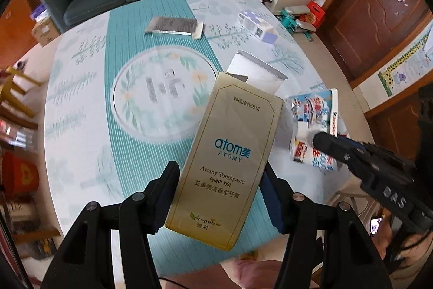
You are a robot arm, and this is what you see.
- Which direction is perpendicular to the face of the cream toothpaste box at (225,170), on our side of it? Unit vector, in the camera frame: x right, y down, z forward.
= (0.13, 0.00, -0.99)
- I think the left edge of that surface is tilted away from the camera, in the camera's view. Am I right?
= no
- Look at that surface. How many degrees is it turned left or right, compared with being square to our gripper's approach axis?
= 7° right
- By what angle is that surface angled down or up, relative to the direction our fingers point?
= 23° up
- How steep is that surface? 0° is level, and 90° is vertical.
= 12°
